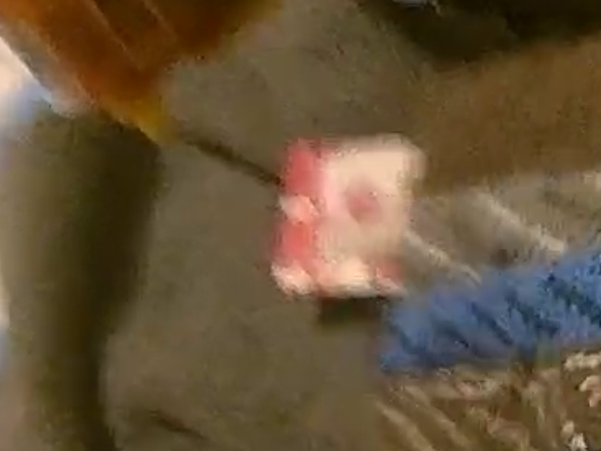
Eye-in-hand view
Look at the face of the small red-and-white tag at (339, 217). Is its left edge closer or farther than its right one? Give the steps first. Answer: Normal (right, down, forward): [-0.60, -0.31, -0.74]
Result: farther
